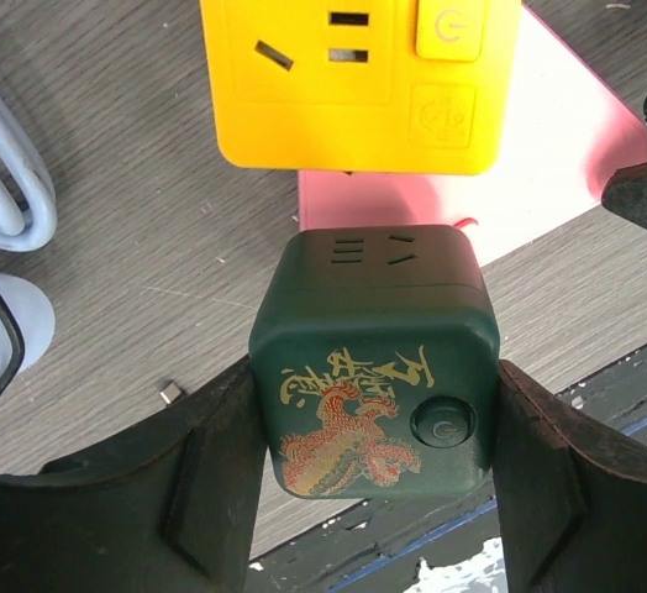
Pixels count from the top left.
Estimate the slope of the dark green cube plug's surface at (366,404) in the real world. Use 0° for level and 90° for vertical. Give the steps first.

Normal (right, down, forward): [-0.10, 0.43, -0.90]
Up: [0.11, 0.53, -0.84]
Result: 14 deg

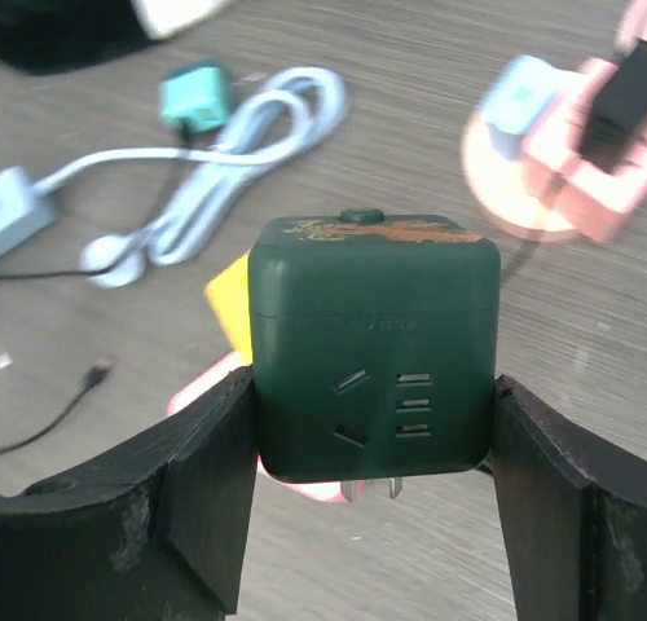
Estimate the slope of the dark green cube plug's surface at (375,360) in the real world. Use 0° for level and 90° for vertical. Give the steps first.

Normal (right, down, forward): [-0.01, 0.22, -0.98]
Up: [-0.33, -0.14, -0.93]
Result: 28 deg

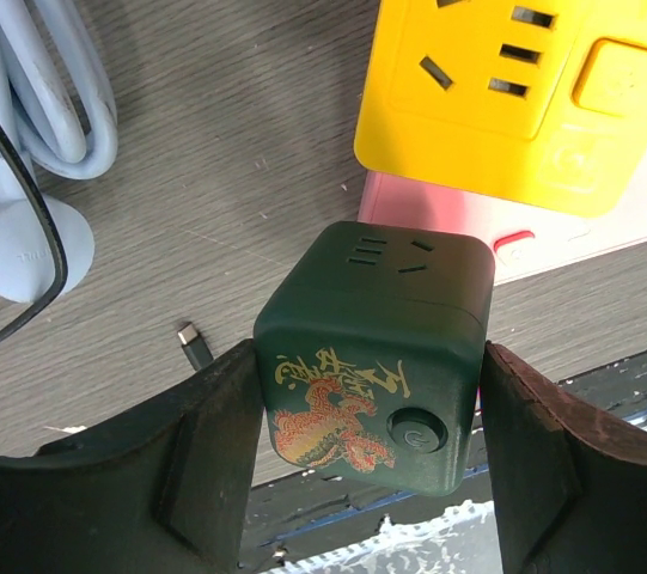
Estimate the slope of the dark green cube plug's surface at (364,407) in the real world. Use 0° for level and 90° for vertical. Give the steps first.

Normal (right, down, forward): [-0.32, 0.49, -0.81]
Up: [0.07, 0.61, -0.79]
Result: 23 deg

